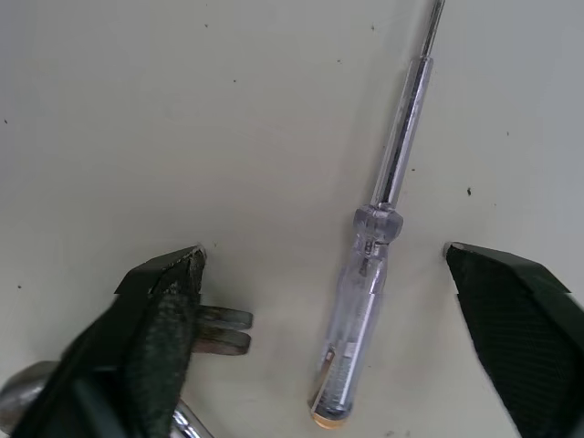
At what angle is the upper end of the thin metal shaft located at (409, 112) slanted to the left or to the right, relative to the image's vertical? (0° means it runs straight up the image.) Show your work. Ends: upper (441, 0); lower (381, 207)
Result: right by 16°
